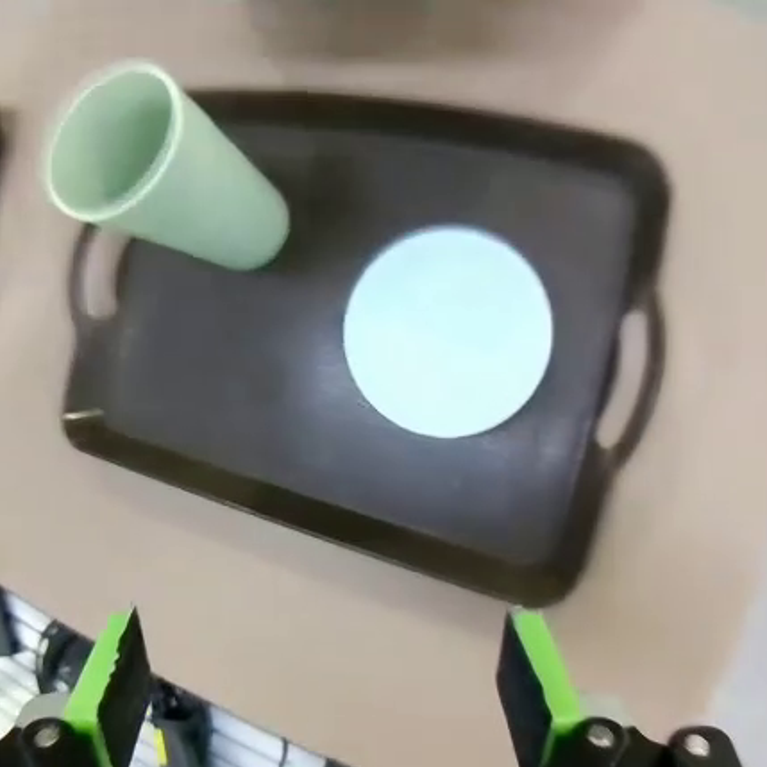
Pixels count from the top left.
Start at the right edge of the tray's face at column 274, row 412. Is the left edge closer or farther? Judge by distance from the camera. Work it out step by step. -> Normal (right, down, forward): [-0.26, -0.06, -0.96]
Result: farther
